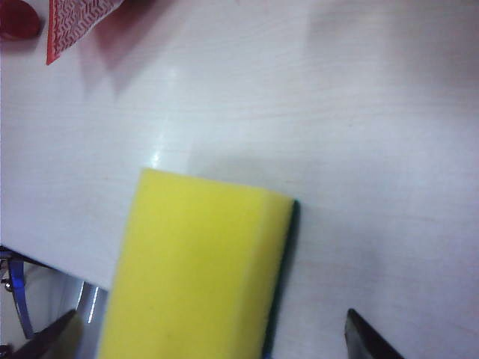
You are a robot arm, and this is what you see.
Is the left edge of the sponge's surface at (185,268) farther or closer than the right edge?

farther

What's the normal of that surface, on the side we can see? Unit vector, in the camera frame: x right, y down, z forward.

(-0.53, -0.17, -0.83)

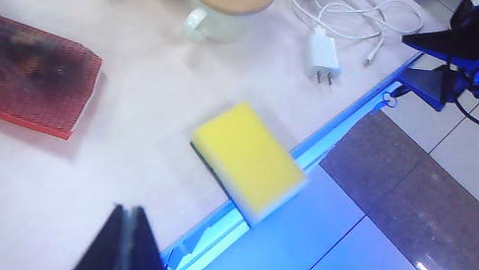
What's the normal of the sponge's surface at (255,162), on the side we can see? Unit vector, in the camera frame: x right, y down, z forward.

(0.22, -0.41, -0.88)

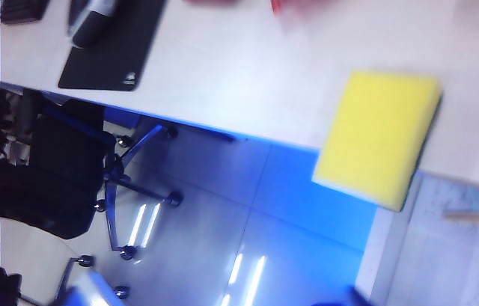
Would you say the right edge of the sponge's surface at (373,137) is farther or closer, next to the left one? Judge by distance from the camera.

closer

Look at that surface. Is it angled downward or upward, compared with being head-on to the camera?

up

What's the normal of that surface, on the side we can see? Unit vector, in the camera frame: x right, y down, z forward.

(-0.60, -0.28, -0.75)

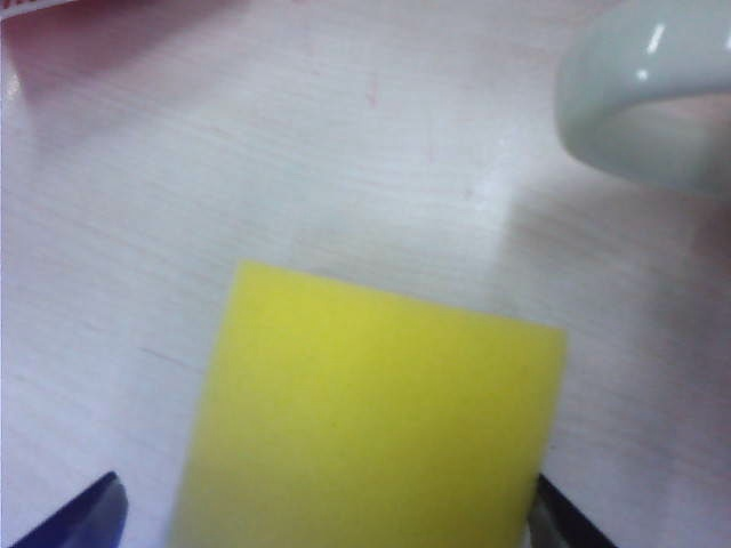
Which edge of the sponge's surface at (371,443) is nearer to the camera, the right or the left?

right

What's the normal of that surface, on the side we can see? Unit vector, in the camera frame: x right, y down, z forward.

(-0.16, -0.16, -0.97)

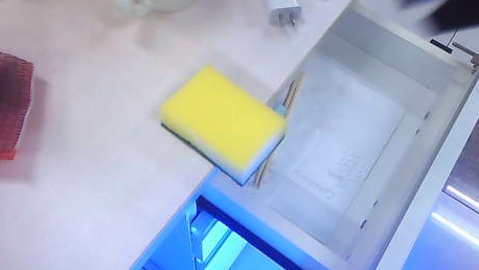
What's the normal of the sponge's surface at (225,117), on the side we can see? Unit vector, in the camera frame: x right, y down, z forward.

(0.05, -0.44, -0.90)

